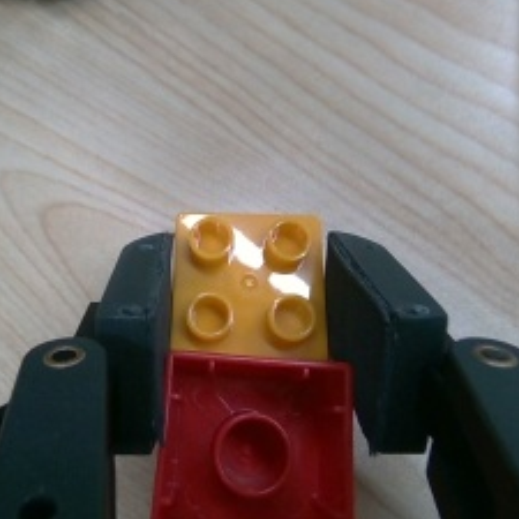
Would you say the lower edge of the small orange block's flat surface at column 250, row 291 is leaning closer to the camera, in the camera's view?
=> Yes.
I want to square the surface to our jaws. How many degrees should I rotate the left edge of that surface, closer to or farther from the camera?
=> Turn it farther from the camera by 1 degree.
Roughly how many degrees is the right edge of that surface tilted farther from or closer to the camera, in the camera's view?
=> Farther from the camera by 6 degrees.
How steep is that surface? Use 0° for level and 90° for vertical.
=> 2 degrees.
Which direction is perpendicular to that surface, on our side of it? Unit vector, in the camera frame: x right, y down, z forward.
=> x=0.12, y=-0.33, z=-0.94
